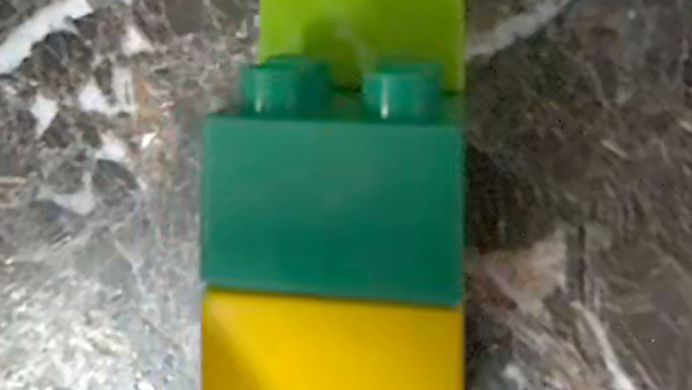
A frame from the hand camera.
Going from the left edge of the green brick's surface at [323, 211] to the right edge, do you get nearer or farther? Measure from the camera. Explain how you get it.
Normal (right, down, forward): (-0.12, 0.22, -0.97)
Result: nearer
